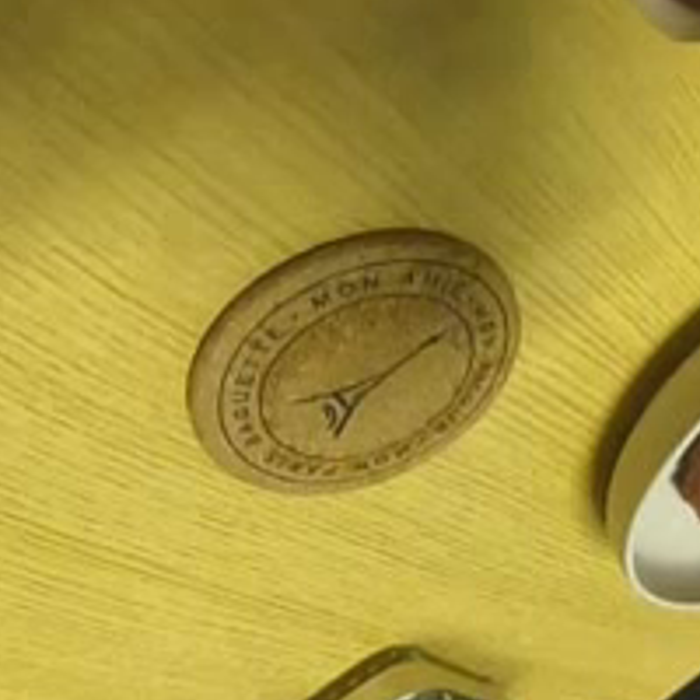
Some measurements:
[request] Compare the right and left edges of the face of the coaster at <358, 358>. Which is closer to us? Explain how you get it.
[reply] Normal (right, down, forward): (0.37, 0.65, -0.67)
Result: left
